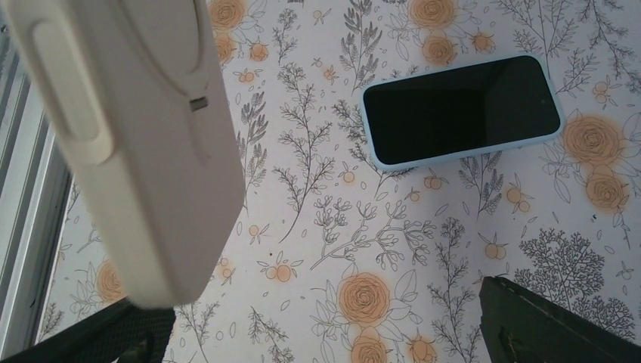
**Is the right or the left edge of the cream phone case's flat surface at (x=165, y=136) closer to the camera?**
left

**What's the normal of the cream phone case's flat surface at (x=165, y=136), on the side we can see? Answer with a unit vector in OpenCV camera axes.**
x=0.99, y=-0.10, z=-0.07

